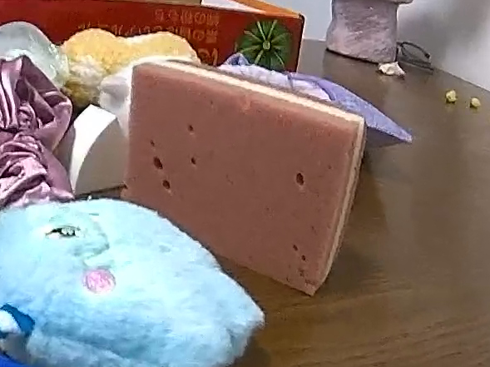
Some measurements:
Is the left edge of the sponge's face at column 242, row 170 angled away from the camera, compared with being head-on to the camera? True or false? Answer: true
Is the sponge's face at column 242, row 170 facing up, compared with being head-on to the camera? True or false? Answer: false
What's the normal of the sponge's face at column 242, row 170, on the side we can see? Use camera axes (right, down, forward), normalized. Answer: x=-0.41, y=0.23, z=-0.88
